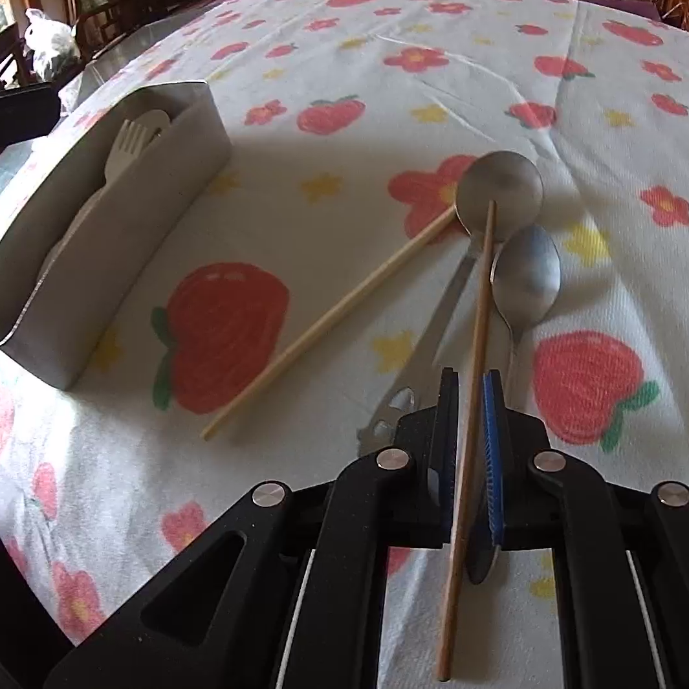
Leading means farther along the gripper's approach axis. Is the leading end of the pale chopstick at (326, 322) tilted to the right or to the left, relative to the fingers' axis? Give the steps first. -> Ends: right (457, 210); left (202, 438)
Axis, left to right (right, down, forward): [0.74, -0.67, 0.09]
Fingers: [0.29, -0.40, 0.87]
Result: To the right
